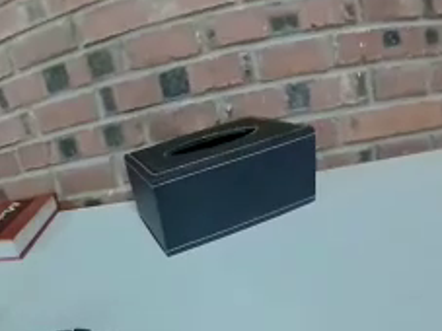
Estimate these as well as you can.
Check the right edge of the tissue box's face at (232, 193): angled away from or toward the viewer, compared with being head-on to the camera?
Away.

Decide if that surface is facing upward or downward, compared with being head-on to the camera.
Down.

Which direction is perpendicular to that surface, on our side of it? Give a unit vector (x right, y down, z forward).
x=0.49, y=0.25, z=-0.83

